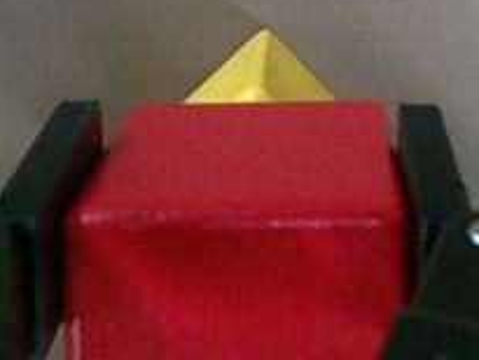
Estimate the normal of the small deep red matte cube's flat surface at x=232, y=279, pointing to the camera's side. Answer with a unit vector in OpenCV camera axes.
(-0.08, 0.42, -0.90)
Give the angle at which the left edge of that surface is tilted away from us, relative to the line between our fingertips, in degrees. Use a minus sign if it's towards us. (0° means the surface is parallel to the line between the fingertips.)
1
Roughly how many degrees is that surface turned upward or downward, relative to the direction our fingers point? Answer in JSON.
{"direction": "up", "degrees": 2}
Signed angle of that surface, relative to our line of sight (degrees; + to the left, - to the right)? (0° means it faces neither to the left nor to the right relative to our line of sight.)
6
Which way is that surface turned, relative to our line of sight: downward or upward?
Down.
